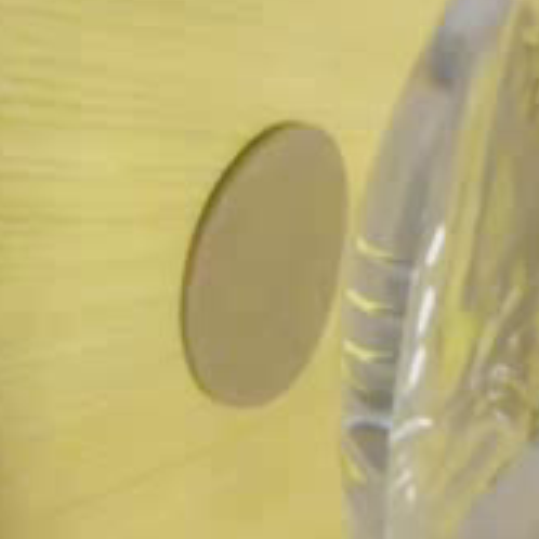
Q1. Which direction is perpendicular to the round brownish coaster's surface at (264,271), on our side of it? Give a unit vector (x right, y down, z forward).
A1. [0.83, 0.23, -0.51]

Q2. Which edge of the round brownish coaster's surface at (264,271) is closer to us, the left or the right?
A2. Left.

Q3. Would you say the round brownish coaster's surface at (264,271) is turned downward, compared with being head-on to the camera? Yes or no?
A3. Yes.

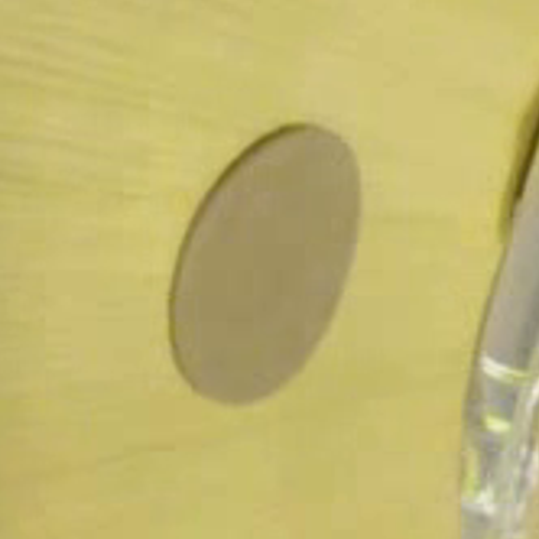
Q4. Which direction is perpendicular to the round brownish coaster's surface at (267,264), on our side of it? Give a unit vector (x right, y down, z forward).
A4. [0.80, 0.27, -0.54]

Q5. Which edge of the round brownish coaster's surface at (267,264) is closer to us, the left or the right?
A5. Left.

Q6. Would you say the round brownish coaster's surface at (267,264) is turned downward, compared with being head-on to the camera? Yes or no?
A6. Yes.

